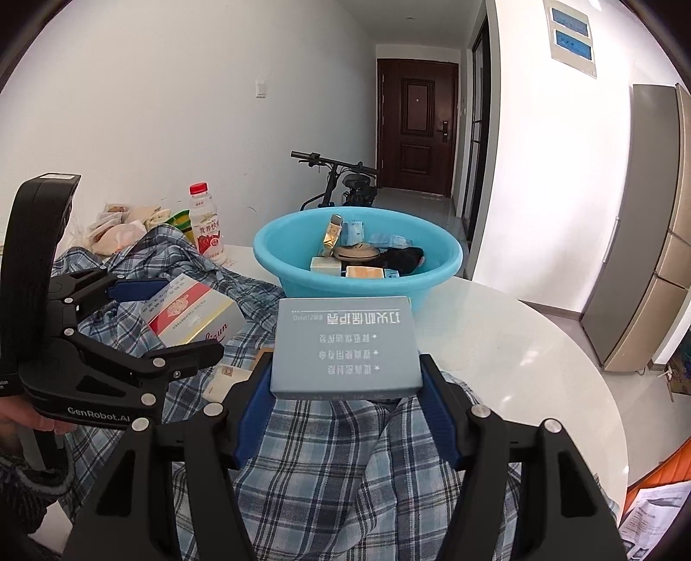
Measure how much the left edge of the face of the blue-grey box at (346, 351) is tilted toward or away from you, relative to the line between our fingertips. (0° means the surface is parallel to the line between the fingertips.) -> away from me by 2 degrees
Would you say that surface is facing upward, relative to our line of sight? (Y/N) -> Y
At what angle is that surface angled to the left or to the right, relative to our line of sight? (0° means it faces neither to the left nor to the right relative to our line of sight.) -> to the left by 1 degree
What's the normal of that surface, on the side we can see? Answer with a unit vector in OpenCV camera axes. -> (-0.02, -0.61, -0.79)
